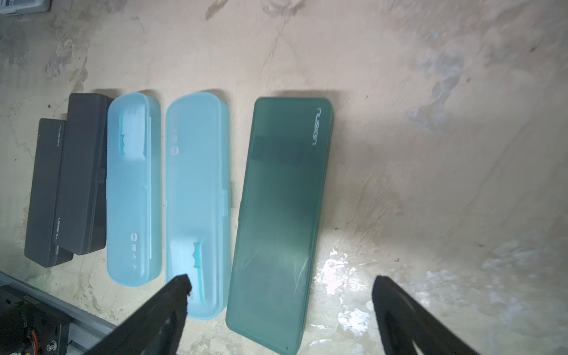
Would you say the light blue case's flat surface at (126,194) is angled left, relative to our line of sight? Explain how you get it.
Normal (right, down, forward): x=-0.31, y=-0.04, z=-0.95
Result: yes
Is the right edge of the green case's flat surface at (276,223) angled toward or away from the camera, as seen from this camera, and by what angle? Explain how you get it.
Normal (right, down, forward): x=-0.31, y=-0.01, z=-0.95
Result: toward by 21 deg
